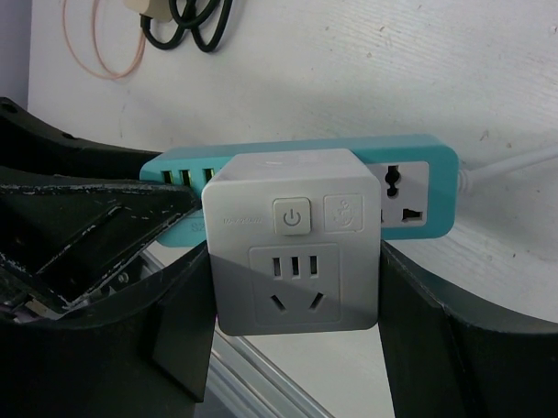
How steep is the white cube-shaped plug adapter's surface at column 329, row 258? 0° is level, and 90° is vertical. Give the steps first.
Normal (right, down, forward): x=-0.05, y=0.23, z=-0.97
Up: x=-0.60, y=0.16, z=-0.78
Result: 34 deg
